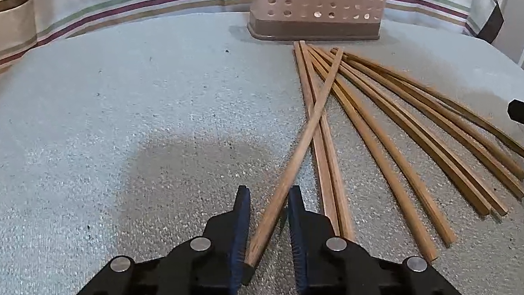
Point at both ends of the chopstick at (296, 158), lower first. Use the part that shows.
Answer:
(247, 265) and (341, 49)
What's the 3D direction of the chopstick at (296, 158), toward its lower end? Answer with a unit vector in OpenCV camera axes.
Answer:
[-0.39, 0.66, -0.64]
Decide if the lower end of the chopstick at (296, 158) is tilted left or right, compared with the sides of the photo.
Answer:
Left.
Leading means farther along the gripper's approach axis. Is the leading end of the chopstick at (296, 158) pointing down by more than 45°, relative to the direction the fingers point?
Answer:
No.
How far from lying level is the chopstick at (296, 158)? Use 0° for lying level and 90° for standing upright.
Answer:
0°.
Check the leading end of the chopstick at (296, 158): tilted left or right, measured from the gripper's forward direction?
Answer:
Right.
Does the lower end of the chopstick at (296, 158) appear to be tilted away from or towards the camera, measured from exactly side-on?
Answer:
Towards.
